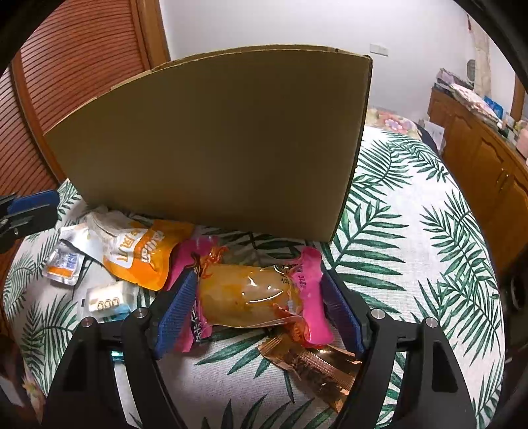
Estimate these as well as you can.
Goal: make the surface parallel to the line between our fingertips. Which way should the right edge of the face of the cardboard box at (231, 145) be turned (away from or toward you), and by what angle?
Turn it 13 degrees away from me

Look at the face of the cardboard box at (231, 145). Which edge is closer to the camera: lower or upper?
Upper

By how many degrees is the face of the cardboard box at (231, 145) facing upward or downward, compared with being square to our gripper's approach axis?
39 degrees down

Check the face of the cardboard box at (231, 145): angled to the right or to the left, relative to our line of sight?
Left

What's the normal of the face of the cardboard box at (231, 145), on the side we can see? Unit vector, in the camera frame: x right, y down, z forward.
[-0.21, 0.77, -0.60]

